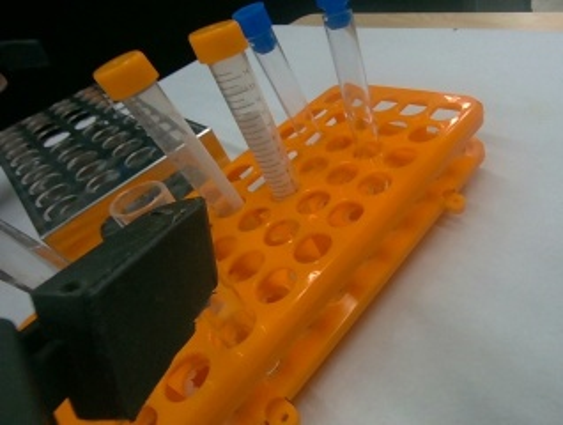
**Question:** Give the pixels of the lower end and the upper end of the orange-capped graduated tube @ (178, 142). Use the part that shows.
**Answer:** (233, 212) and (112, 60)

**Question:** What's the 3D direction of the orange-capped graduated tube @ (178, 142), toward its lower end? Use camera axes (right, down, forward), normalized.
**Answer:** (0.45, 0.67, 0.59)

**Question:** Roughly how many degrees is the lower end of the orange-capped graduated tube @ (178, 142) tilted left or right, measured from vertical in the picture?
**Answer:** 39 degrees right.

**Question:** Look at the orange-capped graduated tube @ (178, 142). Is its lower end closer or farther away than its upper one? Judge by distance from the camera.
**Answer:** Farther away.

